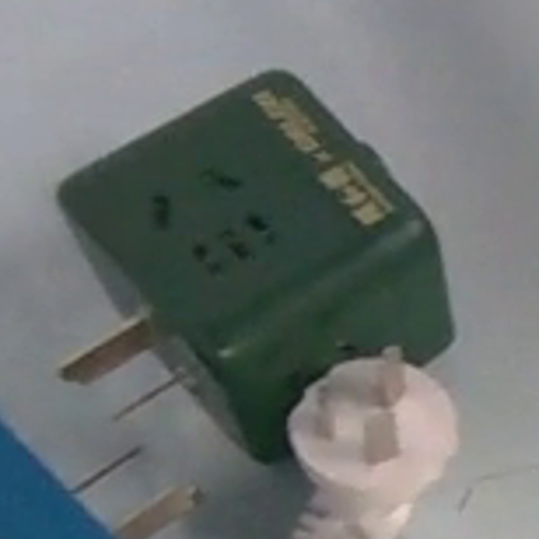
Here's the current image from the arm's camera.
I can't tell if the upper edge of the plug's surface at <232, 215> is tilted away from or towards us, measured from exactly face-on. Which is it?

Away from us.

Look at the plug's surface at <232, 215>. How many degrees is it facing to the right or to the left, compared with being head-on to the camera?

14 degrees to the left.

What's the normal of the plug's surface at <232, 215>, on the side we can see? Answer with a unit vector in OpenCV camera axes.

[-0.20, -0.48, -0.85]

